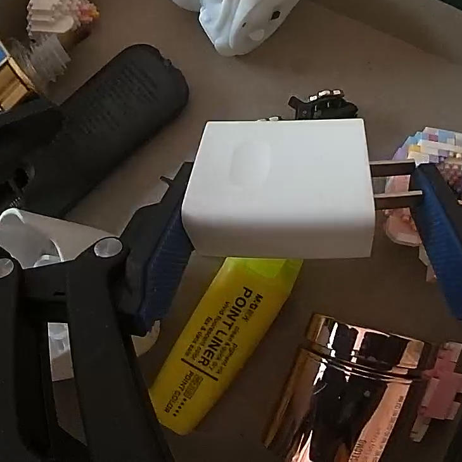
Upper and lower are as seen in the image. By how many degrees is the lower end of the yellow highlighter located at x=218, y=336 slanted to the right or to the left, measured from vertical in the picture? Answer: 34° left
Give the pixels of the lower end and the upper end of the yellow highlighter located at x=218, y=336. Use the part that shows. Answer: x=158, y=422 and x=275, y=246
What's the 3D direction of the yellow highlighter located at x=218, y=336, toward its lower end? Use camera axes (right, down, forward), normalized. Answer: x=-0.54, y=0.84, z=-0.03
